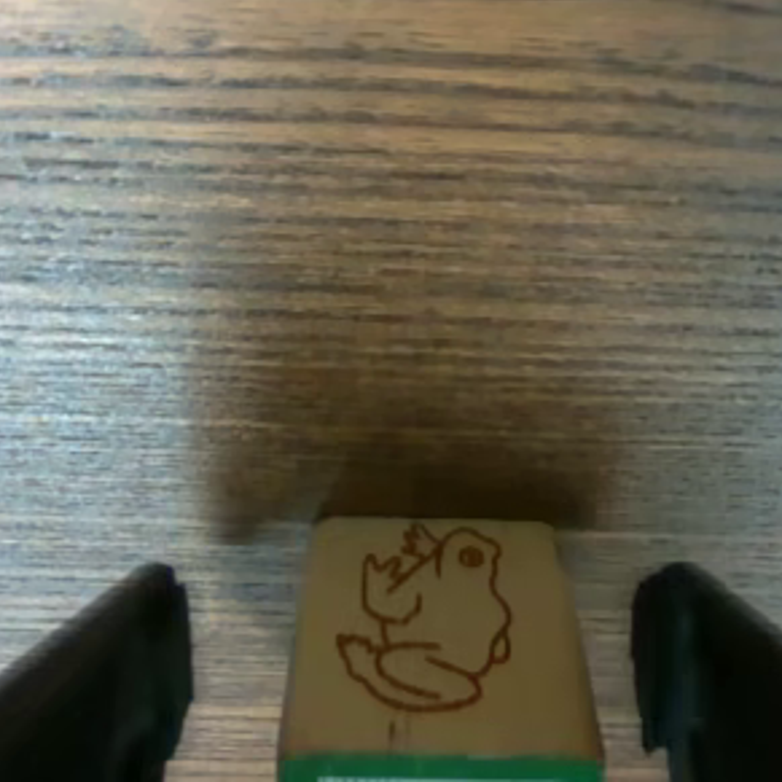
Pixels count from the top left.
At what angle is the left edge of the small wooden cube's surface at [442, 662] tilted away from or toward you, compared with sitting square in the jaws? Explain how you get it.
Normal (right, down, forward): [0.02, -0.81, -0.59]
Line between the fingertips: [1.00, 0.01, -0.04]
Result: Toward by 2°.
